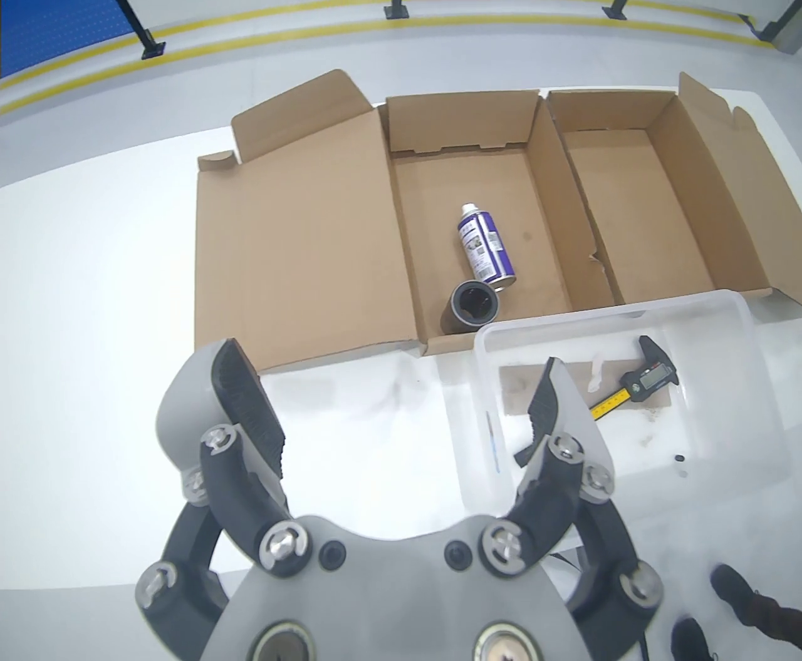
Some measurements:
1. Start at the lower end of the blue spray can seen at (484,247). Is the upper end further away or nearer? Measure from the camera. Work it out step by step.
Ends: upper (466,203); lower (501,290)
Axis, lower to upper (right, down, forward): [-0.28, -0.93, 0.24]
Result: further away
